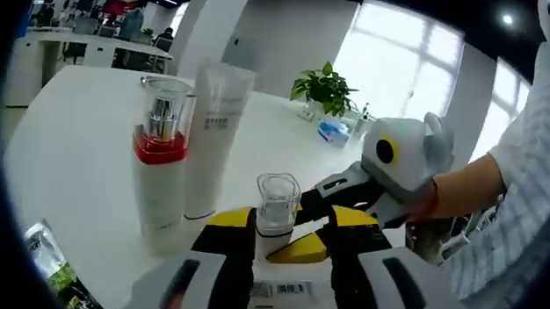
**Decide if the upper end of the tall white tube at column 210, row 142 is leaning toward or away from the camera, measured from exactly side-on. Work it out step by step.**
Ends: upper column 230, row 65; lower column 199, row 221
Axis, lower to upper (right, down, forward): [0.29, -0.89, -0.34]
Result: Toward.

